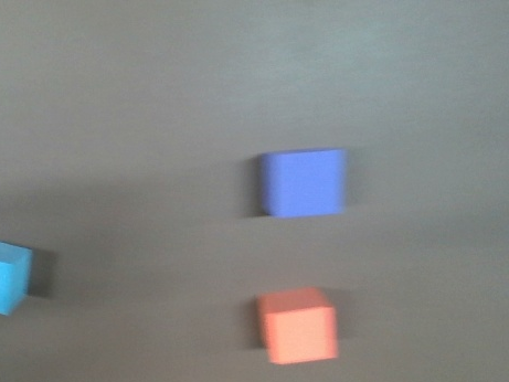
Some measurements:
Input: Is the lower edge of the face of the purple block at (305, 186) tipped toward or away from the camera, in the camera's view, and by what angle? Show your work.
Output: Normal (right, down, forward): [0.16, 0.14, -0.98]
Result: 8 deg away from the camera
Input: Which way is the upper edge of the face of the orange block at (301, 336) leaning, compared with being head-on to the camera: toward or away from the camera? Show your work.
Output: Normal (right, down, forward): [0.14, 0.11, -0.98]
Result: toward the camera
